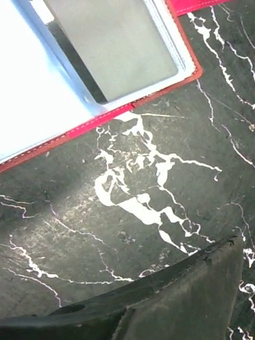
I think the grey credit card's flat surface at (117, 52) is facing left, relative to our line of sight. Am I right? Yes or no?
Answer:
No.
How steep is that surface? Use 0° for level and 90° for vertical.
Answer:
5°.
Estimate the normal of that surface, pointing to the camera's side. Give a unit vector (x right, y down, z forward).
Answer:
x=0.29, y=0.10, z=-0.95
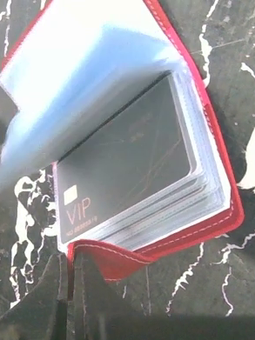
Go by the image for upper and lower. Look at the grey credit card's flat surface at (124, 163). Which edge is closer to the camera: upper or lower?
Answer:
Lower.
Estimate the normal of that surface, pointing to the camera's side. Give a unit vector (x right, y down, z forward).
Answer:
x=-0.64, y=-0.20, z=-0.74
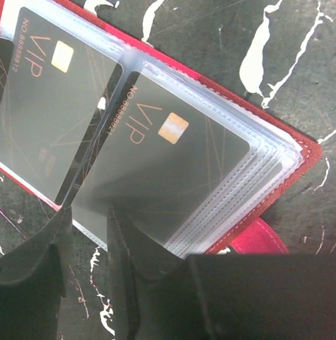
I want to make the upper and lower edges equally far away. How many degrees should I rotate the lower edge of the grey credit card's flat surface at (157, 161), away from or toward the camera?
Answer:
Turn it 21° toward the camera.
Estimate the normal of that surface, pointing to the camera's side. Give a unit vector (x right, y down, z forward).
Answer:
x=-0.30, y=0.36, z=-0.88
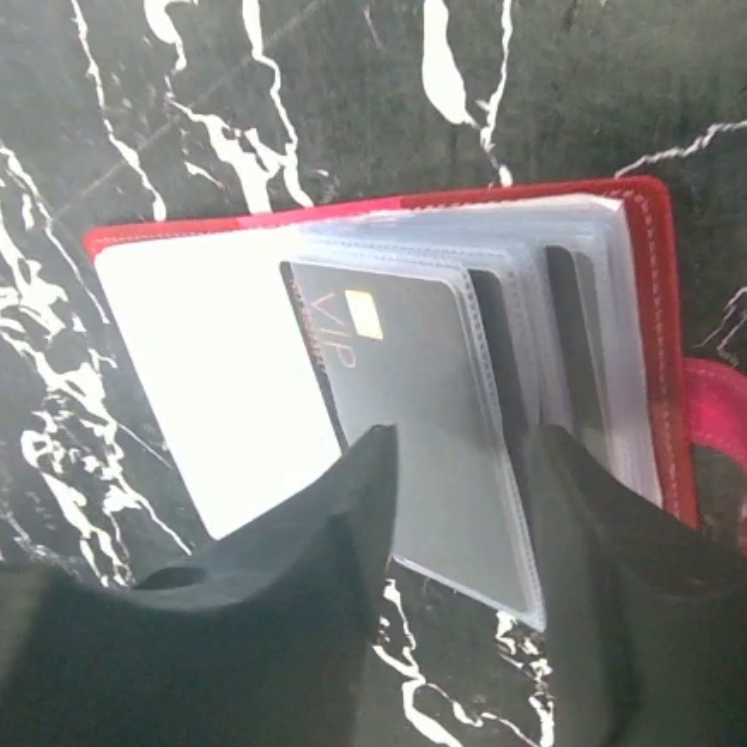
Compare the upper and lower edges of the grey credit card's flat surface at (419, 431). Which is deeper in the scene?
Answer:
Lower.
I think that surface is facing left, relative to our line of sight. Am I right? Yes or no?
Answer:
Yes.
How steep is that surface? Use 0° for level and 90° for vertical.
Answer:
12°.
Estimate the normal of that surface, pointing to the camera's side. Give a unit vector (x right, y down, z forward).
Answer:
x=-0.64, y=0.46, z=-0.62
